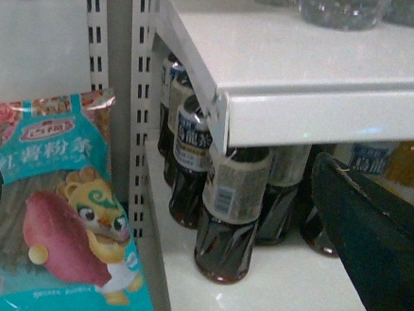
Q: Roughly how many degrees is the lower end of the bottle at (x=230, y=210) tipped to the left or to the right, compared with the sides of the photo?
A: 7 degrees left
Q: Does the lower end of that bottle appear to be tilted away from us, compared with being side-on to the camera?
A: Yes
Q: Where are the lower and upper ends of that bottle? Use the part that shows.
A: (x=220, y=283) and (x=238, y=142)
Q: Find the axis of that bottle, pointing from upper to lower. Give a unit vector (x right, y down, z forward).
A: [-0.07, 0.79, 0.61]
